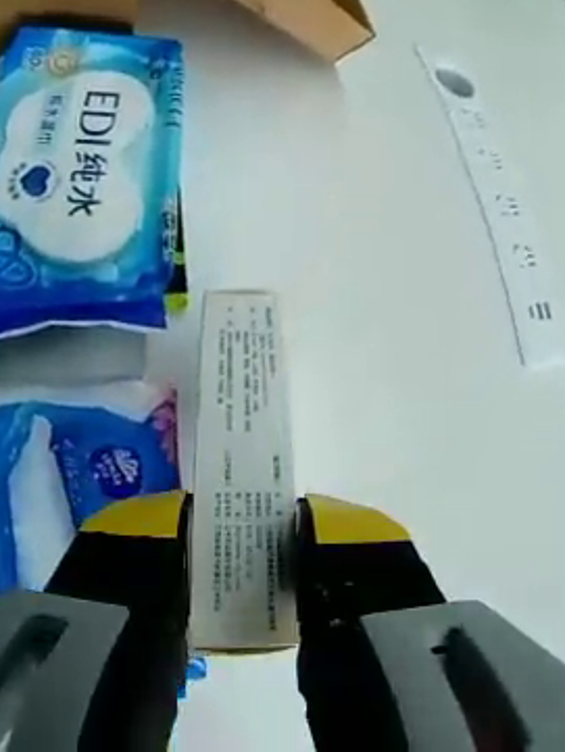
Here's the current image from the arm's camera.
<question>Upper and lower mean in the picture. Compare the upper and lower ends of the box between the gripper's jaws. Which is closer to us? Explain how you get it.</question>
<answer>Ends: lower column 245, row 650; upper column 244, row 292
Axis, upper to lower (right, down, forward): [0.05, 0.87, -0.50]
Result: the lower end</answer>
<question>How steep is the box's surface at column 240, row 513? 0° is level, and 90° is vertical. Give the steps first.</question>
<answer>Normal (right, down, forward): [0.12, -0.50, -0.86]
Up: [0.31, -0.14, -0.94]
Result: 24°</answer>
